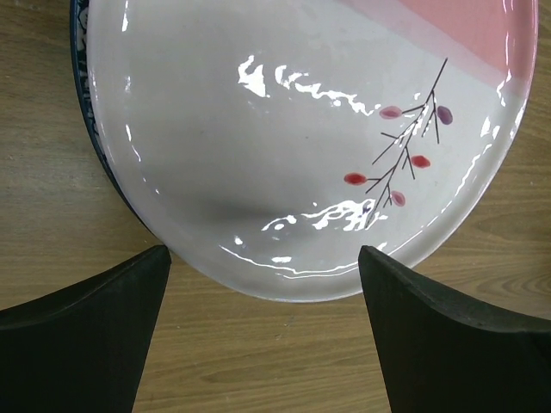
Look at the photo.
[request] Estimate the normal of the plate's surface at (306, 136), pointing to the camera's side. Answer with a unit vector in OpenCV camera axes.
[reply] [0.32, 0.34, -0.88]
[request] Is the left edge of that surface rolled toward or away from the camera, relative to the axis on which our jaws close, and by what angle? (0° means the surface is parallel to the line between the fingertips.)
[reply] Toward the camera by 19°.
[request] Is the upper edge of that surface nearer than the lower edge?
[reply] Yep.
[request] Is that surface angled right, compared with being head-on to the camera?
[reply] Yep.
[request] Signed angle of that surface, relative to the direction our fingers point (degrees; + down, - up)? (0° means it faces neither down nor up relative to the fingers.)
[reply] -28
